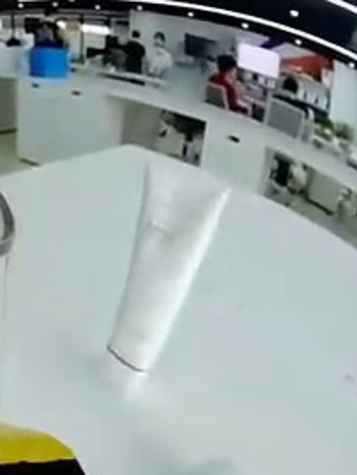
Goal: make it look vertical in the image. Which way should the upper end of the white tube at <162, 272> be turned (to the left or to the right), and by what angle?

turn it left by 17°

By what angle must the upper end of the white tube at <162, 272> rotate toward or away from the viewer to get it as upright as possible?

turn it toward the viewer by 5°

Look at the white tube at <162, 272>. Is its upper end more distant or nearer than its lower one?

nearer

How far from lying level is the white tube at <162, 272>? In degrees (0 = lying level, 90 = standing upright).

85°

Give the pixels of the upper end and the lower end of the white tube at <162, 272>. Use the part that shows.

<185, 174> and <127, 366>

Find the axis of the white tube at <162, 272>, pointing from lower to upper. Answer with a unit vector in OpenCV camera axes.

[0.27, -0.91, -0.31]

